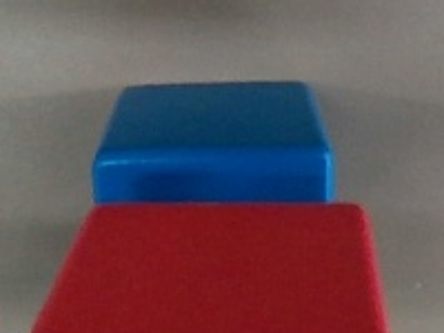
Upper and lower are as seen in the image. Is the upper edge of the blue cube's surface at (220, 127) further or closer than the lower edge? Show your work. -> Normal (right, down, forward): (-0.02, -0.91, -0.41)
Result: further
